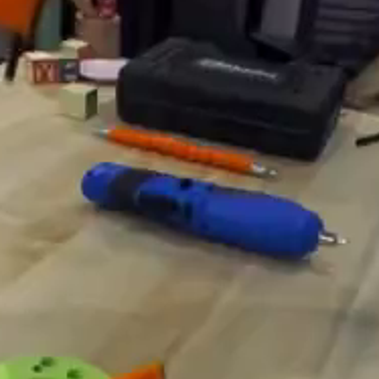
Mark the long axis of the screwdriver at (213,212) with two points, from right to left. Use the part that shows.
(344,245) and (83,178)
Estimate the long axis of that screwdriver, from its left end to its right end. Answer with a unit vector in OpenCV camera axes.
[0.91, 0.22, -0.34]
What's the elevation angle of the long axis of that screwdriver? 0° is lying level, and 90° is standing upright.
1°
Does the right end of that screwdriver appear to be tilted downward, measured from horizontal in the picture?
yes
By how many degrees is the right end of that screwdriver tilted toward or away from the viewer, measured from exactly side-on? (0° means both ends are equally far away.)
toward the viewer by 18°
